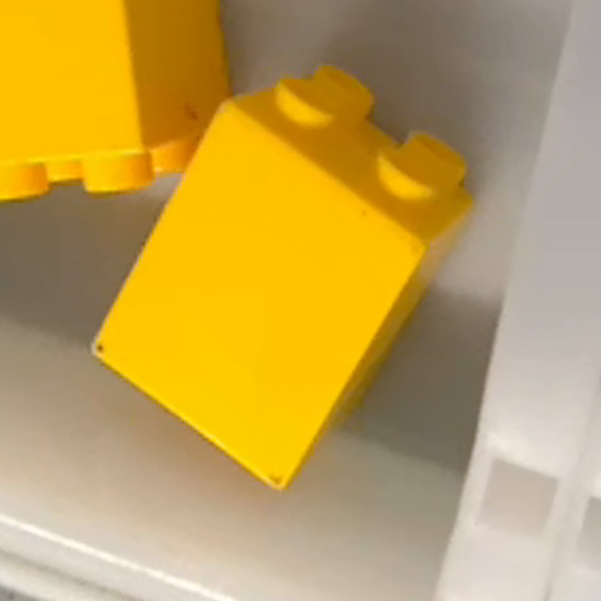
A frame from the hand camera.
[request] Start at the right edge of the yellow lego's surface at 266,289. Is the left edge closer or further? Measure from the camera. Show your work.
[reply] Normal (right, down, forward): x=-0.32, y=0.21, z=-0.92
Result: further
